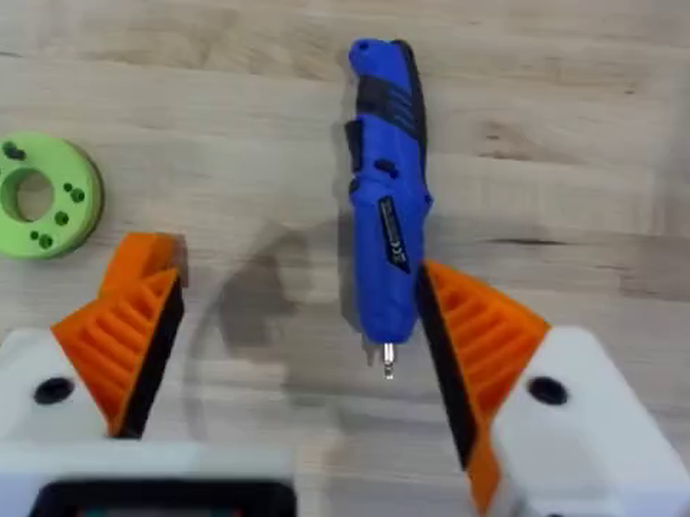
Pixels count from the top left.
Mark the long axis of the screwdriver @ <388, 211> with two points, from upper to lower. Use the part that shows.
<389, 37> and <387, 378>
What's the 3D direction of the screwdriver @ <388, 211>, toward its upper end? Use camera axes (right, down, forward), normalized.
[0.01, -1.00, 0.07]
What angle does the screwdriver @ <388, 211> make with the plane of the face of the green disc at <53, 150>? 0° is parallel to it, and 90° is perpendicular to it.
3°.
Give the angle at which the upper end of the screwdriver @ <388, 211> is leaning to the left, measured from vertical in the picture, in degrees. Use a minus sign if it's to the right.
0
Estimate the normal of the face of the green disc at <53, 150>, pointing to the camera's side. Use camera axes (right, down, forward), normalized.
[0.11, -0.01, -0.99]
